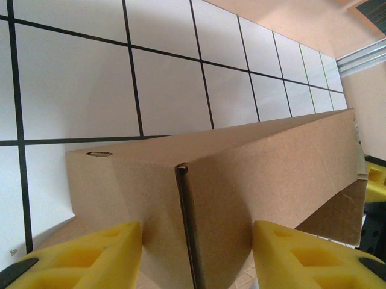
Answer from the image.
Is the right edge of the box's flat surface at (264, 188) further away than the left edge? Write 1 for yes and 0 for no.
1

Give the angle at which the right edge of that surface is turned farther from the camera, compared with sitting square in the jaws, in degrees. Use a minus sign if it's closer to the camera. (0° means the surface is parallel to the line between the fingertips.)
41

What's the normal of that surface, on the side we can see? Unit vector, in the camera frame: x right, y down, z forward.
x=0.65, y=-0.08, z=-0.75

